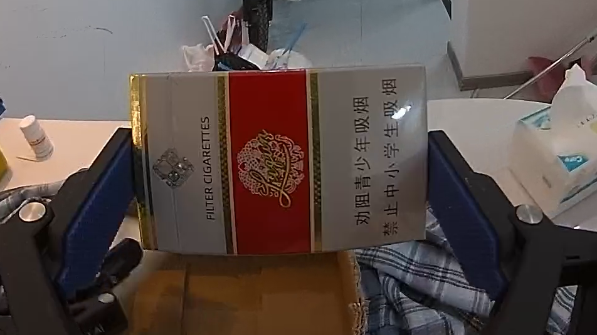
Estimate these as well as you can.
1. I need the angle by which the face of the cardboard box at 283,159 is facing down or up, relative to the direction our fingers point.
24° up
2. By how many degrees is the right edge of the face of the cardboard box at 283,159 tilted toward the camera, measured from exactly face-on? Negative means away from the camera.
-1
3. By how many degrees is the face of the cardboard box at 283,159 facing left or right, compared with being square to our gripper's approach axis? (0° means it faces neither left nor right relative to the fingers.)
1° left
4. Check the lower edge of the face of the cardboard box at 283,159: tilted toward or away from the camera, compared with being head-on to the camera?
Away from the camera
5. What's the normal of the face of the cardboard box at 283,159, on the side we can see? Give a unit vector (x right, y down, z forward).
(0.05, 0.20, -0.98)
